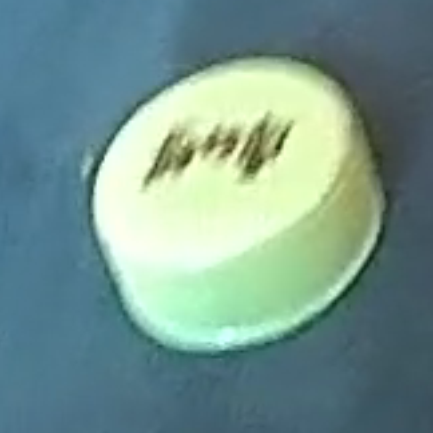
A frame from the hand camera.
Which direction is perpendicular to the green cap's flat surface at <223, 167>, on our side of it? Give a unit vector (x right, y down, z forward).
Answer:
x=-0.32, y=-0.67, z=-0.67
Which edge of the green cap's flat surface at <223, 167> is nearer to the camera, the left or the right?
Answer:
Right
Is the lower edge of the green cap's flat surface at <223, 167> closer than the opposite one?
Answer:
Yes
